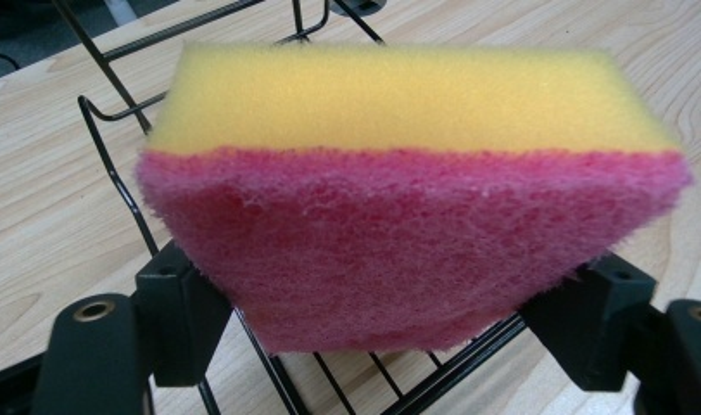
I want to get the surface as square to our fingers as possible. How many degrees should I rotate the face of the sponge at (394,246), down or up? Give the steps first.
Normal (right, down, forward): [0.04, 0.86, -0.51]
Fingers: [-0.04, -0.30, 0.95]
Result: turn it 42 degrees up
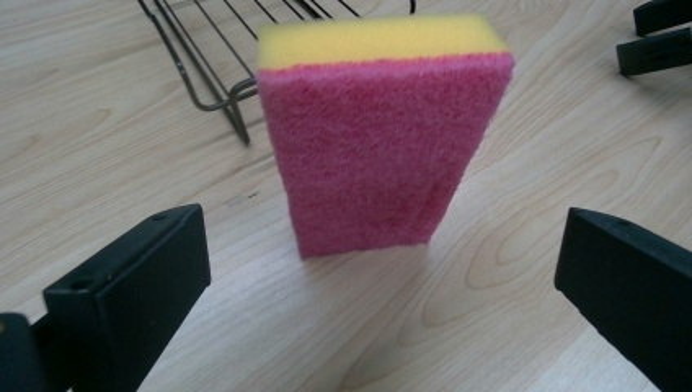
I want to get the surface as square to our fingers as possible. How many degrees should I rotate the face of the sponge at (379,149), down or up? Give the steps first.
Normal (right, down, forward): [0.13, 0.84, -0.52]
Fingers: [0.00, -0.30, 0.95]
Result: turn it 41 degrees up
